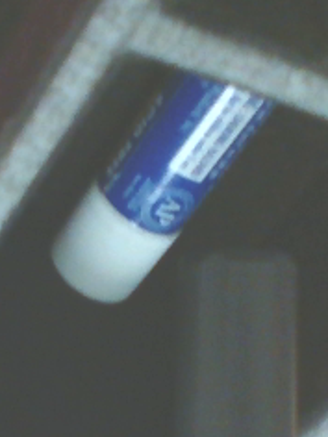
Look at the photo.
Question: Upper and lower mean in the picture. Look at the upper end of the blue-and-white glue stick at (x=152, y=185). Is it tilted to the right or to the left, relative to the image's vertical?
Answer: Right

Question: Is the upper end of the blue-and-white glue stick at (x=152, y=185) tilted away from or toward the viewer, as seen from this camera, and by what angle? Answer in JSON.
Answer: {"direction": "toward", "degrees": 24}

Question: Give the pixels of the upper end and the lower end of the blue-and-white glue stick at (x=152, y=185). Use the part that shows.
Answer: (x=233, y=74) and (x=75, y=289)

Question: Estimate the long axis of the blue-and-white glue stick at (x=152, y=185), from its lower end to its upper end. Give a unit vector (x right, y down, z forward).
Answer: [0.54, -0.73, -0.41]

